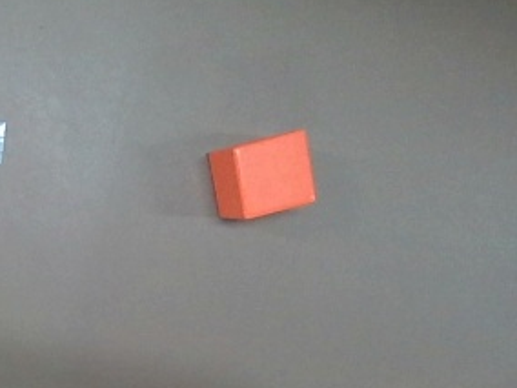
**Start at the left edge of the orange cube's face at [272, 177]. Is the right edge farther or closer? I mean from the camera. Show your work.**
Normal (right, down, forward): x=0.36, y=0.00, z=-0.93
Result: Farther

